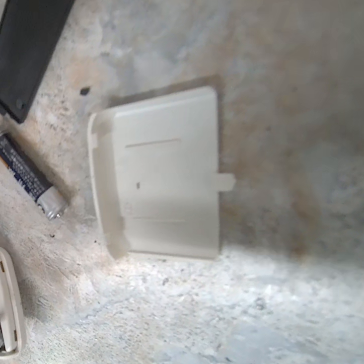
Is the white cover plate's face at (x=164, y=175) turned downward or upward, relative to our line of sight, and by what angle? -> Down by 18°.
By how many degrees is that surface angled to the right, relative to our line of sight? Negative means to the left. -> -20
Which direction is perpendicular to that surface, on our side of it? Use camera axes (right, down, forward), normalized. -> x=-0.28, y=0.31, z=-0.91
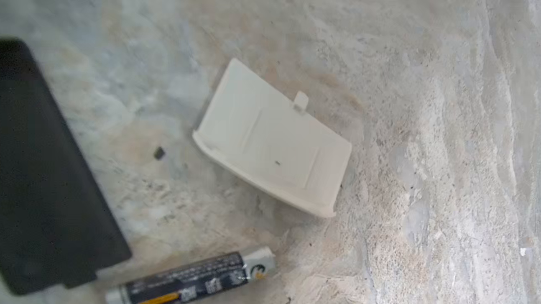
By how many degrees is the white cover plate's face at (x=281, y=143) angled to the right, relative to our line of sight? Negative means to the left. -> 19
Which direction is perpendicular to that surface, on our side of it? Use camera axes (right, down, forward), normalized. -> x=0.27, y=-0.36, z=-0.89
